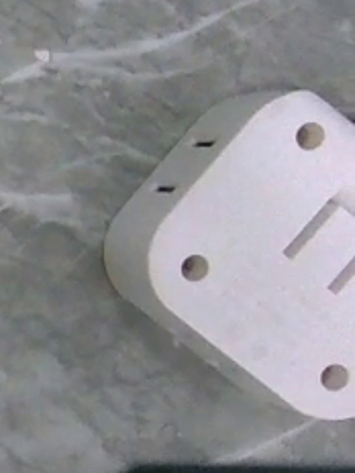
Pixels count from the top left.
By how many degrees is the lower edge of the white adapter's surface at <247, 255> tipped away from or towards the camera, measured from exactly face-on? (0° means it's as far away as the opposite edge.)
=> away by 9°
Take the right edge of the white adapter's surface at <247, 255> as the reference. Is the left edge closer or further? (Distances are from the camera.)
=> closer
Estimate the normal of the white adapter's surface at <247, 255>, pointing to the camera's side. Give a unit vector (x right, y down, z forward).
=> x=0.57, y=0.11, z=-0.82
